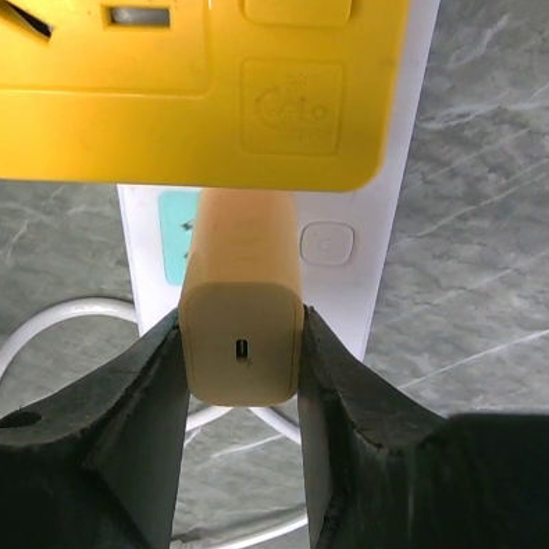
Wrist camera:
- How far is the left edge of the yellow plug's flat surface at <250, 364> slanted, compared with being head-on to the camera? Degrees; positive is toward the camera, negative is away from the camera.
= 0
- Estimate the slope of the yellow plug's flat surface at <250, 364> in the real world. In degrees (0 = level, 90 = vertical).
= 3°.
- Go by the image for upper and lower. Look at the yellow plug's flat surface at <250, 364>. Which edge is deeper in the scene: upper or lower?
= Lower.
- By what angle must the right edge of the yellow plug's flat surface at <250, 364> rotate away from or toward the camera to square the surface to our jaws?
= Turn it toward the camera by 2°.
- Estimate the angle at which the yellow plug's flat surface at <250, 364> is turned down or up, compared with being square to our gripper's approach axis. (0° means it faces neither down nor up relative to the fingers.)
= Up by 14°.
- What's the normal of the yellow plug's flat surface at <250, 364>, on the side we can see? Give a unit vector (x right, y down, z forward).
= [0.03, 0.62, -0.78]
